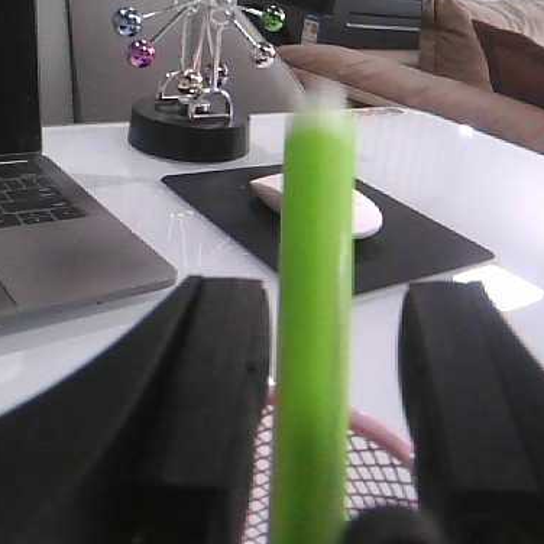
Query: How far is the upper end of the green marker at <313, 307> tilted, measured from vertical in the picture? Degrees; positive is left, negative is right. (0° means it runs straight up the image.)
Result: -2
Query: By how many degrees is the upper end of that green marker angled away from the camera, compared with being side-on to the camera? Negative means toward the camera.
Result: -7
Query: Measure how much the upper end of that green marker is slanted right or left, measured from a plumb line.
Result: 9° left
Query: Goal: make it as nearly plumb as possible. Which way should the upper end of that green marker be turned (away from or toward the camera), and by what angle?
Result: turn it 23° toward the camera
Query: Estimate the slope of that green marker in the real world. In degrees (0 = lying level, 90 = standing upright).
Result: 66°
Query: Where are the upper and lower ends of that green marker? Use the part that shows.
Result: <320, 100> and <306, 543>
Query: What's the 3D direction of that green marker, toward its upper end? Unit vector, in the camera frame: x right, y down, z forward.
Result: [0.03, -1.00, -0.06]
